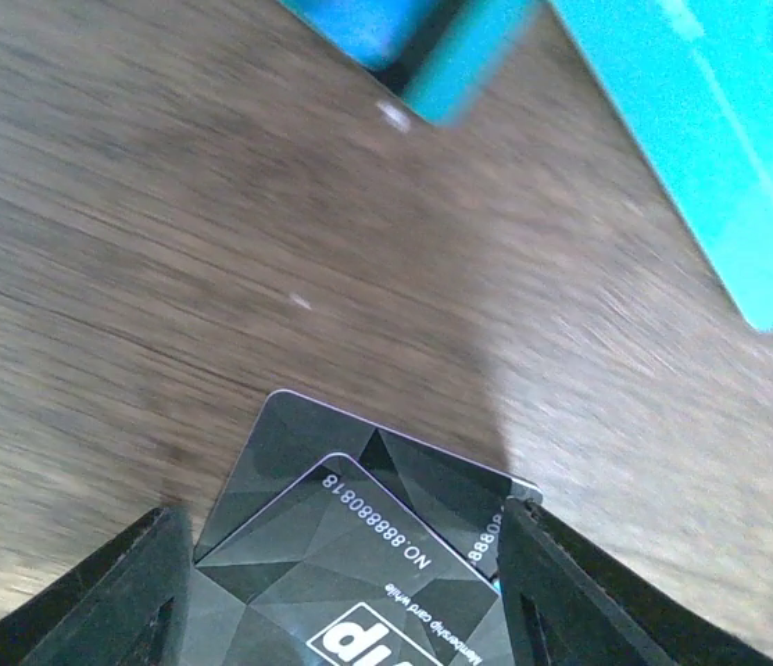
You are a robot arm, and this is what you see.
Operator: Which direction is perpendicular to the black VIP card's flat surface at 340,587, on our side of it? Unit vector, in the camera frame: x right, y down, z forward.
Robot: (0.13, 0.35, -0.93)
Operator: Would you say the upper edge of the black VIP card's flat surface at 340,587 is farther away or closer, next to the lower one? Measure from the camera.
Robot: Closer.
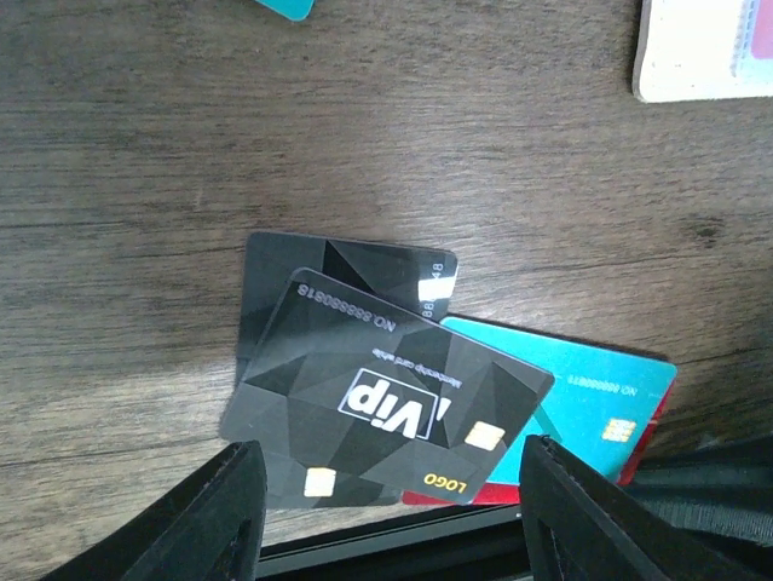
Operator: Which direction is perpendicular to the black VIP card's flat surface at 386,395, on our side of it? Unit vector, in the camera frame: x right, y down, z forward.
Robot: (0.21, 0.37, -0.91)
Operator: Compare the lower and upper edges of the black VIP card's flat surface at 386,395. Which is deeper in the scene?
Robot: Lower.
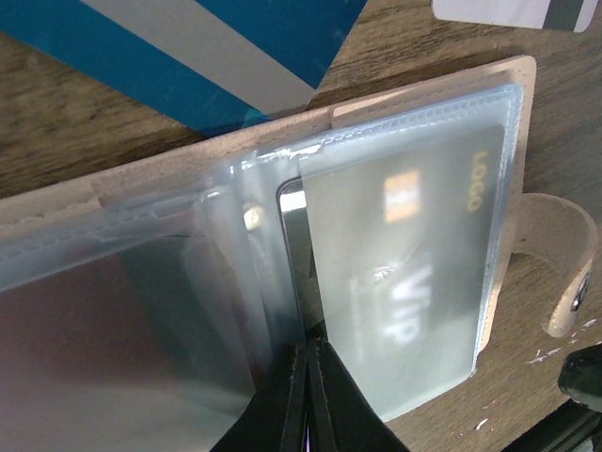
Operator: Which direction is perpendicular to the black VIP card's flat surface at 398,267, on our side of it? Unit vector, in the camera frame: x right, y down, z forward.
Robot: (0.41, 0.39, -0.82)
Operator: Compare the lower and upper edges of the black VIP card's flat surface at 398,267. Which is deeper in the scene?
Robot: Lower.
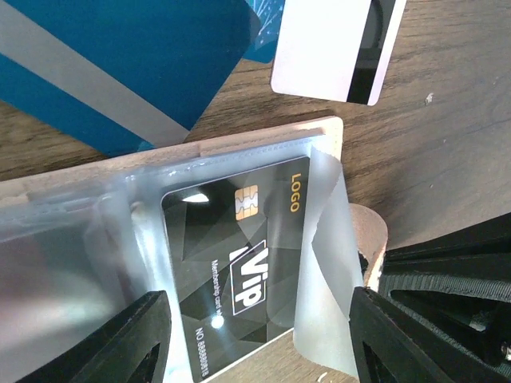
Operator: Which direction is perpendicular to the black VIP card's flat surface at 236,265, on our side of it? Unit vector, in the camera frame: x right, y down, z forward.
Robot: (0.53, 0.37, -0.76)
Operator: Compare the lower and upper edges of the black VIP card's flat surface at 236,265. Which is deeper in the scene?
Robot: Lower.
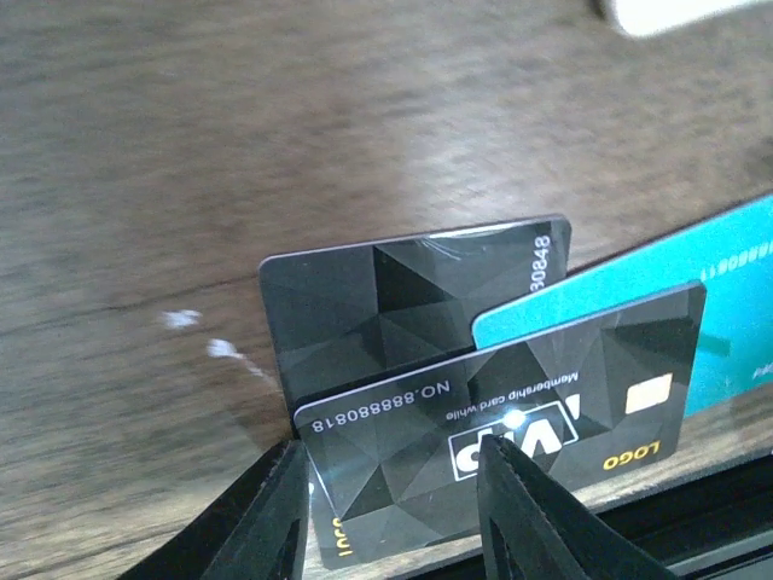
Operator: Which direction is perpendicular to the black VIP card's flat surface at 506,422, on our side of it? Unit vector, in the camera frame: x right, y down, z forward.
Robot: (0.21, 0.46, -0.86)
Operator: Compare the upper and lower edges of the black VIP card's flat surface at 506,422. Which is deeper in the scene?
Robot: Lower.
